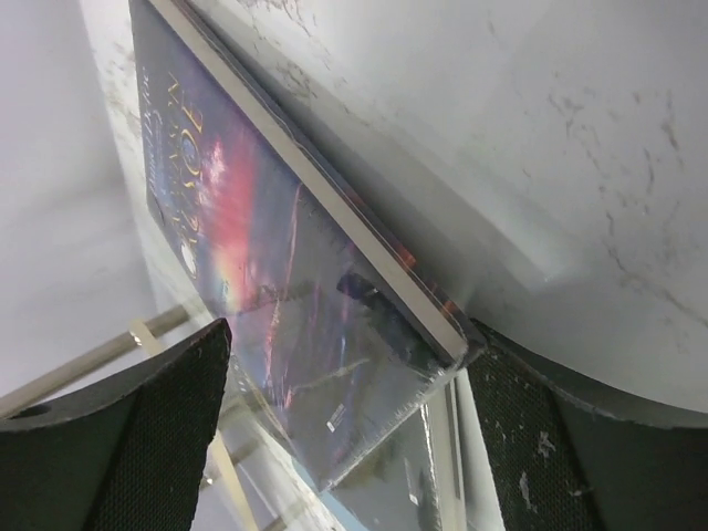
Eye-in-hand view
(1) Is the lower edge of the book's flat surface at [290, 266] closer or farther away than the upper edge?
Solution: farther away
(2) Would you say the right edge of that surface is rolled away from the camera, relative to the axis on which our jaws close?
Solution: no
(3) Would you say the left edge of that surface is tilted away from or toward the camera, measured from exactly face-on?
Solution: away from the camera
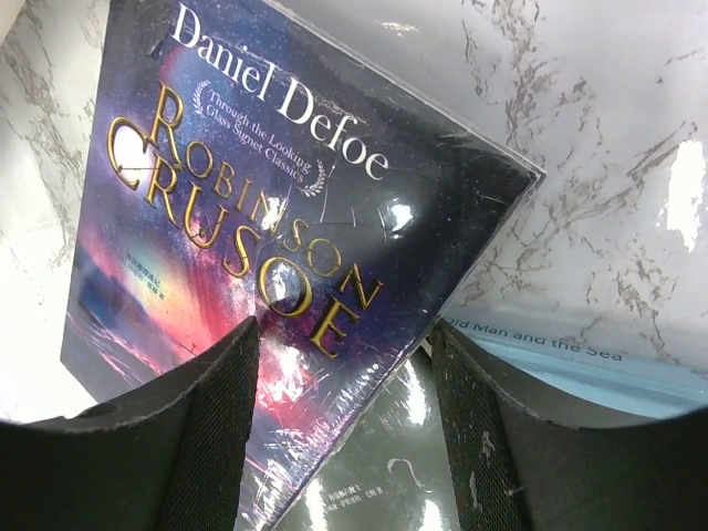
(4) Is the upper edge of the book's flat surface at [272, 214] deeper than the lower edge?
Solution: no
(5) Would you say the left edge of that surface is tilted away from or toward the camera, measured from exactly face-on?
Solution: away from the camera
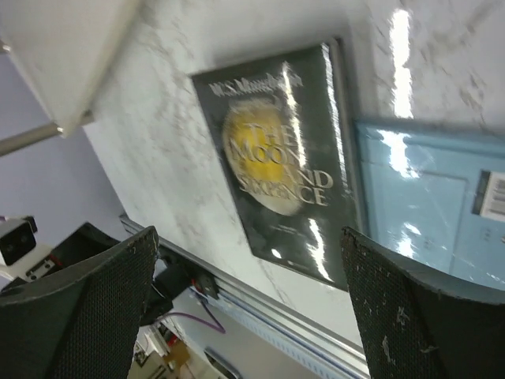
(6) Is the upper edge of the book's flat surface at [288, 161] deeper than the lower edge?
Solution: no
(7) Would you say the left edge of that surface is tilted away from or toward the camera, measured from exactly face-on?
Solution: away from the camera
